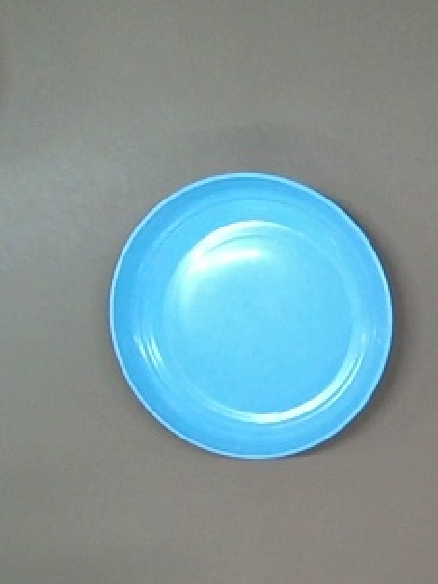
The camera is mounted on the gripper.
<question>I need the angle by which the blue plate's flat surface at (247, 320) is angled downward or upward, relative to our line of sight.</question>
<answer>2° down</answer>
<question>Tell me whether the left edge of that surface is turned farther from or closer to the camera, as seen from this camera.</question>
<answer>farther</answer>
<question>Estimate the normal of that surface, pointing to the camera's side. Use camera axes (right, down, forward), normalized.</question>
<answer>(-0.26, 0.00, -0.96)</answer>
